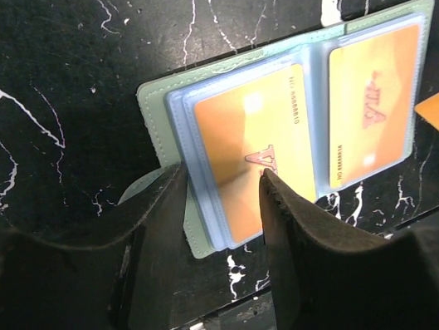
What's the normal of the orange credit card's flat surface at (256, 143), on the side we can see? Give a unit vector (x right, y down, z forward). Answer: [0.39, 0.46, -0.79]
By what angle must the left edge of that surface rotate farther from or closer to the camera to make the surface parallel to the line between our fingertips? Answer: turn it 25° farther from the camera
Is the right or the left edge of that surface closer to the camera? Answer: left
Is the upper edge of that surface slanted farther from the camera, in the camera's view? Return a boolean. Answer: false
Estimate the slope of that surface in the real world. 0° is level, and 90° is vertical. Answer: 2°
